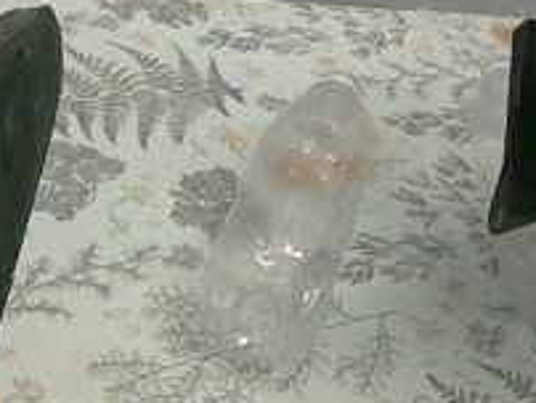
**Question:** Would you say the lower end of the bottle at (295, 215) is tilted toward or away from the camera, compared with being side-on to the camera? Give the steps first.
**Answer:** Ends: lower (235, 356); upper (351, 82)
Axis, upper to lower (right, down, forward): (-0.29, 0.61, -0.74)
Result: toward

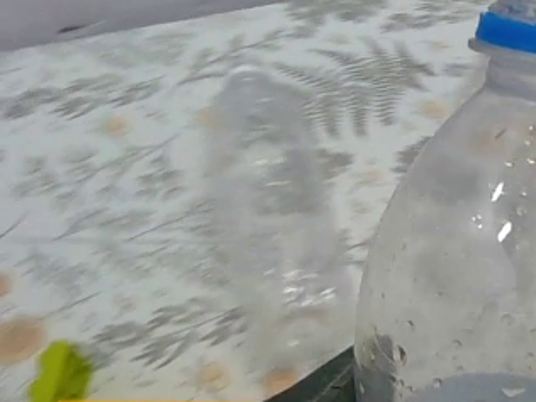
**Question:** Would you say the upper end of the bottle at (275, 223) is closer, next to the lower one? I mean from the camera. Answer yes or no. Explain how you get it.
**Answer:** Ends: upper (243, 65); lower (306, 372)
Axis, lower to upper (right, down, forward): (-0.13, -0.76, 0.64)
Result: no

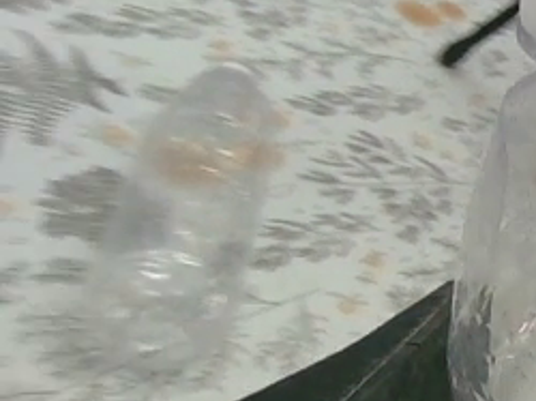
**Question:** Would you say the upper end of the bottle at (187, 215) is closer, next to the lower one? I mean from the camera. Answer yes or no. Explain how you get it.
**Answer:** Ends: upper (236, 65); lower (137, 373)
Axis, lower to upper (right, down, forward): (0.14, -0.66, 0.74)
Result: no

